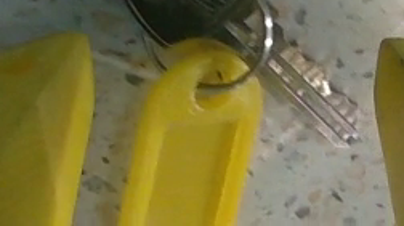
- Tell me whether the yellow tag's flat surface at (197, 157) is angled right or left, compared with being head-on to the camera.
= Right
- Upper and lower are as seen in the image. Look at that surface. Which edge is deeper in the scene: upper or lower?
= Lower
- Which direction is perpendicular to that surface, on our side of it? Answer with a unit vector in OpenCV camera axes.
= [0.25, 0.63, -0.74]
